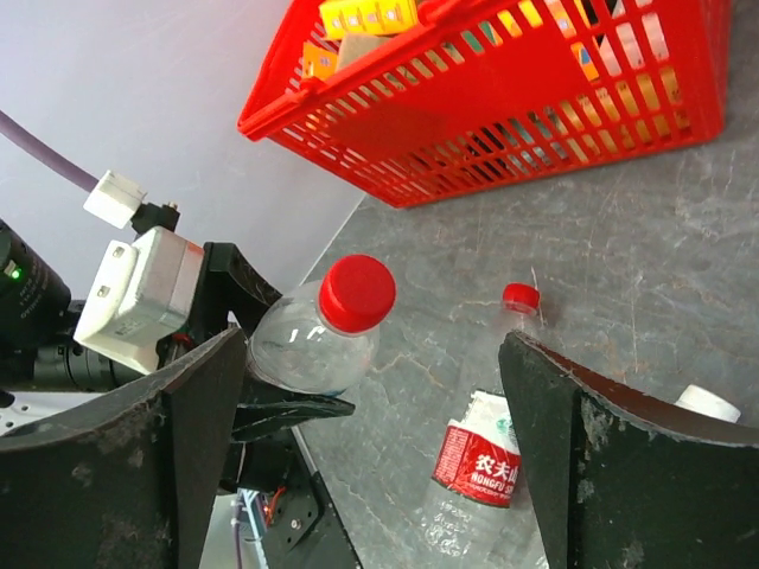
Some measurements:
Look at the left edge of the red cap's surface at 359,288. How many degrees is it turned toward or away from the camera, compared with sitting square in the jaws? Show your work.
Normal (right, down, forward): (0.25, -0.39, -0.89)
Line between the fingertips: (1.00, -0.01, 0.01)
Result: Toward by 14 degrees
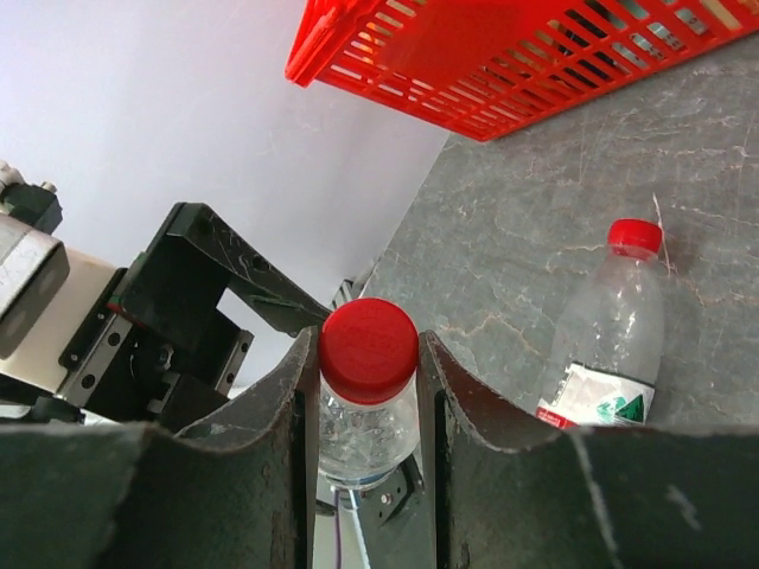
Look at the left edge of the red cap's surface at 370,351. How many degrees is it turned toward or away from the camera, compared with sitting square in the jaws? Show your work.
Normal (right, down, forward): (0.02, -0.37, -0.93)
Line between the fingertips: (1.00, -0.01, 0.01)
Result: Toward by 1 degree
